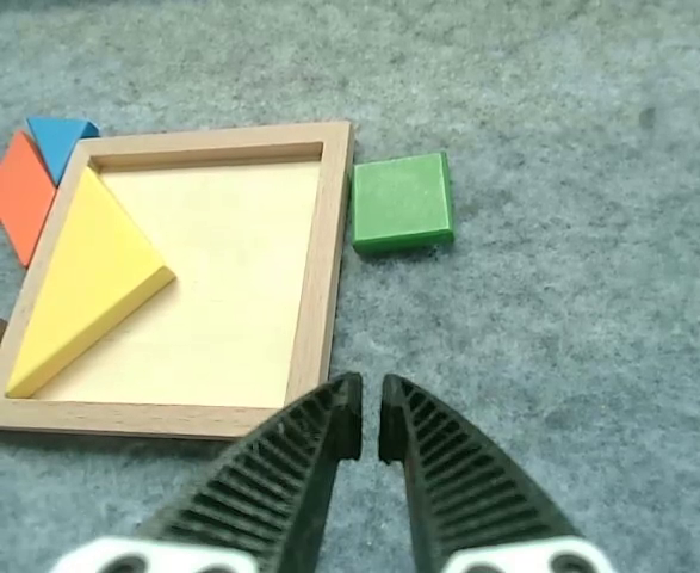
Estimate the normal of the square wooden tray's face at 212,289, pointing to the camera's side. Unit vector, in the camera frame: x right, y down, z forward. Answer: (-0.24, -0.41, -0.88)
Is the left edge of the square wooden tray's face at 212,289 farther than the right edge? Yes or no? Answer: yes
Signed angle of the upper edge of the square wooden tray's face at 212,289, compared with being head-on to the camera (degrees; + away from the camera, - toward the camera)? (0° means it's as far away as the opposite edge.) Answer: 27
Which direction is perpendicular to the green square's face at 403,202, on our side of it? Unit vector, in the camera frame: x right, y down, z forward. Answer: (-0.26, -0.41, -0.87)
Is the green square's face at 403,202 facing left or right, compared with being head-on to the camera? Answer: left
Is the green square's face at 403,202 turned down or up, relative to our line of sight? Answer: up
